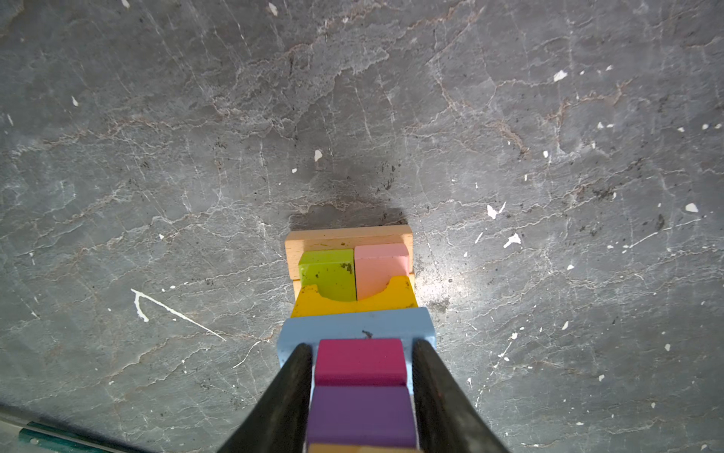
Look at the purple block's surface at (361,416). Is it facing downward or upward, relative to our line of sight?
upward
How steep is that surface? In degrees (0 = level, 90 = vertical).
85 degrees
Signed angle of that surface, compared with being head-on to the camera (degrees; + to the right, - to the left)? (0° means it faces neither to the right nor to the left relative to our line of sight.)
0
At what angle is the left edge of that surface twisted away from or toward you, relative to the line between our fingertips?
0 degrees
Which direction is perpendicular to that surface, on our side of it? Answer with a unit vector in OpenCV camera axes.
(0.00, -0.90, -0.43)
